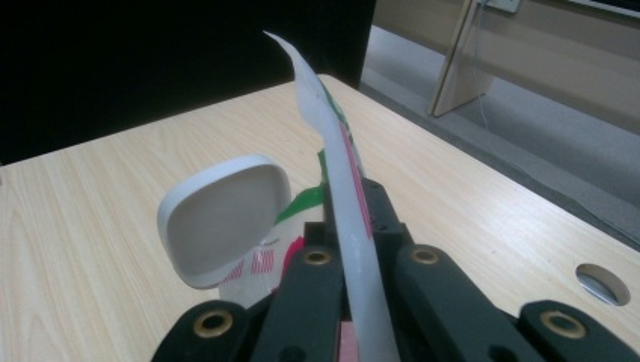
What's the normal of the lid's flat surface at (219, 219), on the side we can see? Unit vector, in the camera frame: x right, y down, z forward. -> [0.68, 0.51, -0.52]
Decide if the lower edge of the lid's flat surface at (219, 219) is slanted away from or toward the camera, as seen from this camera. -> away from the camera
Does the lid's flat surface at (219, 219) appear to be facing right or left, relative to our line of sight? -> right
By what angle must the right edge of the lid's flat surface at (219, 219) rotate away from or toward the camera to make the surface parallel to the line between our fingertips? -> turn it toward the camera by 43 deg
